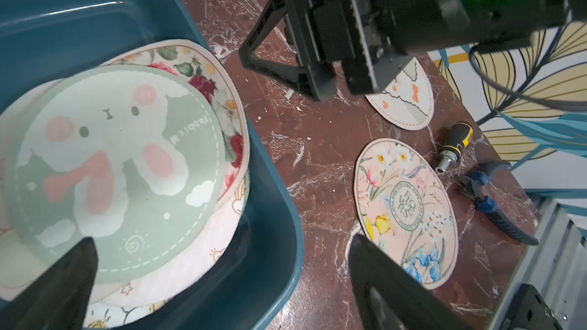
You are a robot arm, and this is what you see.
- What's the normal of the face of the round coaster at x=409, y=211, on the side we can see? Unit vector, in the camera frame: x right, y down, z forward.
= (0.54, -0.20, -0.82)
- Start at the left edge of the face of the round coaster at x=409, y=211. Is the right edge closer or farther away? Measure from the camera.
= Farther away.
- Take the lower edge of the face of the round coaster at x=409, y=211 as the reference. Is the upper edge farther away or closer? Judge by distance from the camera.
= Farther away.
